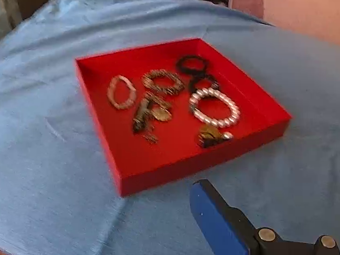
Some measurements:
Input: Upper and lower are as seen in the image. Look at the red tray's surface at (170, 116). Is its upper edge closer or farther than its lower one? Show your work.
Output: Normal (right, down, forward): (0.10, -0.70, -0.71)
Result: Farther.
